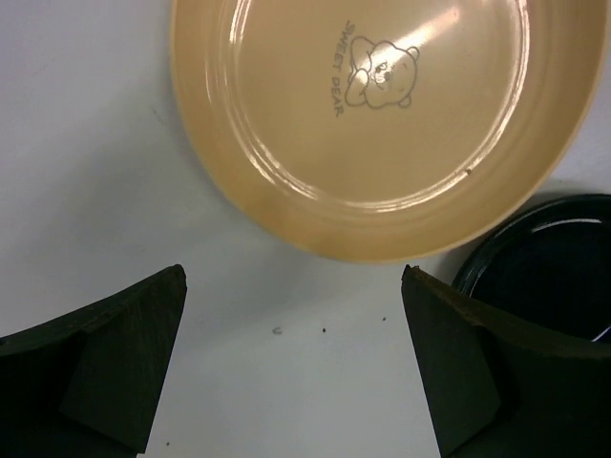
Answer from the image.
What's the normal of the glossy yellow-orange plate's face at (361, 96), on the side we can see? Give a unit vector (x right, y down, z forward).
[0.01, 0.34, -0.94]
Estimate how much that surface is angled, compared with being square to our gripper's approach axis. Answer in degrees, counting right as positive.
1
